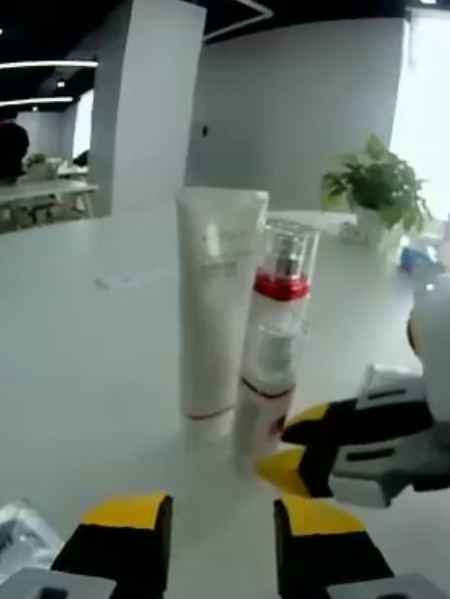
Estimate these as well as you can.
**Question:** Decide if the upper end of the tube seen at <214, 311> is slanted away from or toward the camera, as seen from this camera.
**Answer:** toward the camera

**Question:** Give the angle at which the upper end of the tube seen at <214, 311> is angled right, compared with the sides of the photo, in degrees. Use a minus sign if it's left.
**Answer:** 4

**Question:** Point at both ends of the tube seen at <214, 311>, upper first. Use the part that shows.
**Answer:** <224, 188> and <206, 435>

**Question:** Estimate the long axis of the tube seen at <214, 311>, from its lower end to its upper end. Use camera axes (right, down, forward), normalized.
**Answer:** (0.08, -0.93, -0.37)

